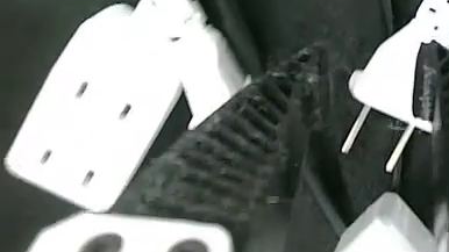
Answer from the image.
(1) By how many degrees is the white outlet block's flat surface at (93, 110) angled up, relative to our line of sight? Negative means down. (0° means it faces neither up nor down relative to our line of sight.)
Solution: -16
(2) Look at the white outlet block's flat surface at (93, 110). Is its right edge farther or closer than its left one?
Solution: closer
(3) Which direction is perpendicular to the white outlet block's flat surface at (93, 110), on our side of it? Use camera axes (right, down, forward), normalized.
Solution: [-0.26, 0.29, -0.92]
